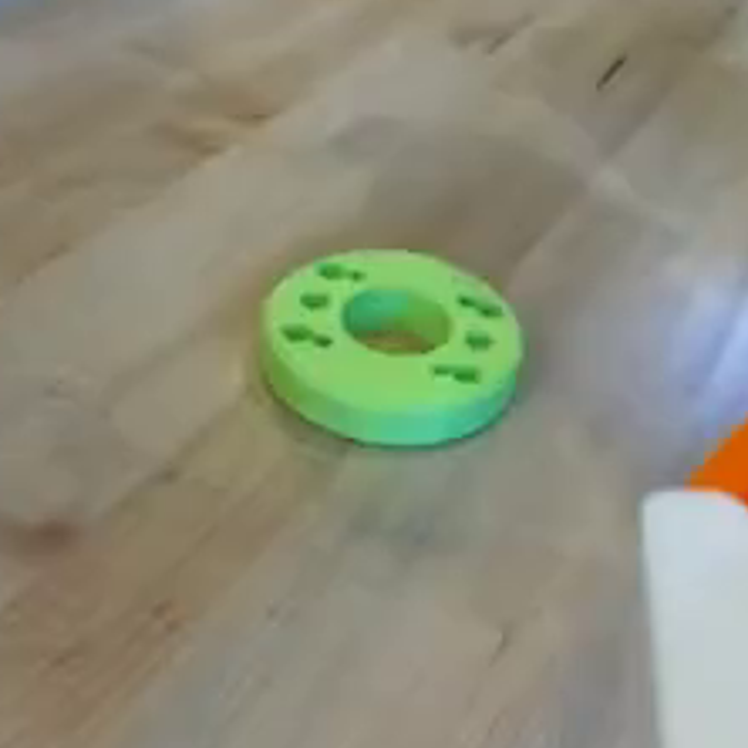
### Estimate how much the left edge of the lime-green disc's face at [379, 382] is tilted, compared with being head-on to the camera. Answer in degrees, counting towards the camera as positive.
8

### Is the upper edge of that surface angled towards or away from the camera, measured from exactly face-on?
Away

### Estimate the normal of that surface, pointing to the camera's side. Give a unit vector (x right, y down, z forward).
(0.09, -0.75, -0.66)

